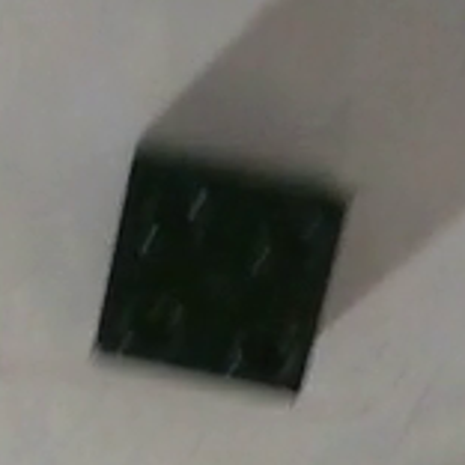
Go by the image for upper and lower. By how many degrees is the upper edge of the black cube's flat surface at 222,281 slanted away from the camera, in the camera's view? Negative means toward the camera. -12
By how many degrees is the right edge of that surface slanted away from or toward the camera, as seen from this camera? 0 deg
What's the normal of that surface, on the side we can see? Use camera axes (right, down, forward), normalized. (0.00, 0.16, -0.99)
